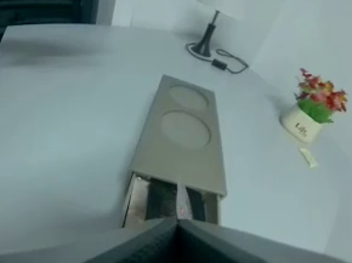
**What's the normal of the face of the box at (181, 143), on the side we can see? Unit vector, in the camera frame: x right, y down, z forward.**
x=0.31, y=-0.69, z=-0.65

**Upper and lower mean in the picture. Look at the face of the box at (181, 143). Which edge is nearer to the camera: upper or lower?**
The lower edge.

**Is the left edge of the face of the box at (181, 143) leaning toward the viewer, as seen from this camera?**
Yes.

